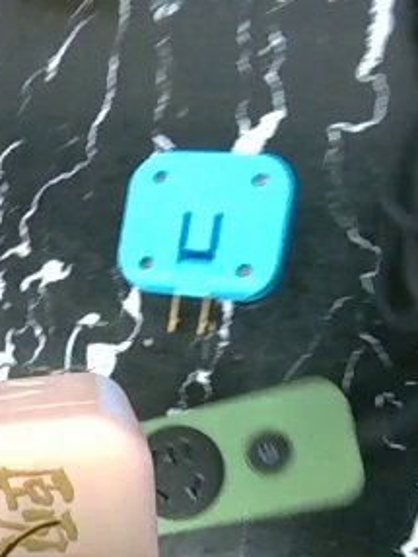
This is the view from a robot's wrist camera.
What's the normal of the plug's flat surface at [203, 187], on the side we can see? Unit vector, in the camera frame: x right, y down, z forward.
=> [-0.15, -0.22, -0.96]
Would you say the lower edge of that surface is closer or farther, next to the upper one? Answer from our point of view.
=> closer
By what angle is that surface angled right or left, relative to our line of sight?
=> left by 10 degrees
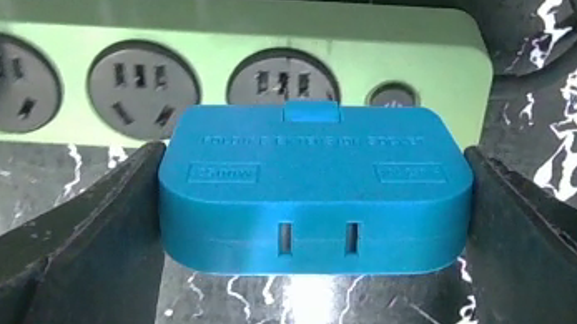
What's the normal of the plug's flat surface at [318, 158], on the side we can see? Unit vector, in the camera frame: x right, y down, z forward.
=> [0.03, -0.83, -0.55]
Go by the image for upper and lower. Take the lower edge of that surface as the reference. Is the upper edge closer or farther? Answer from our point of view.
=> farther
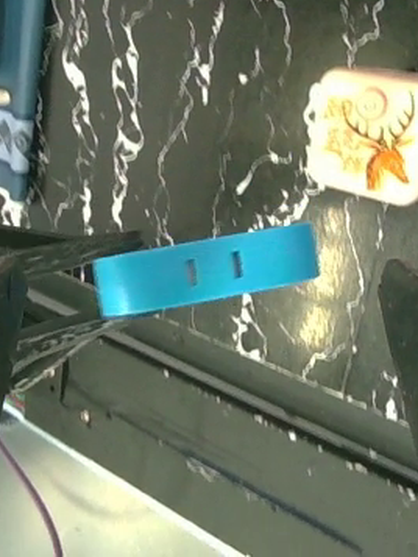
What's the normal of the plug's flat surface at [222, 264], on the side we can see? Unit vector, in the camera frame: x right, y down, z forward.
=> [0.19, 0.17, -0.97]
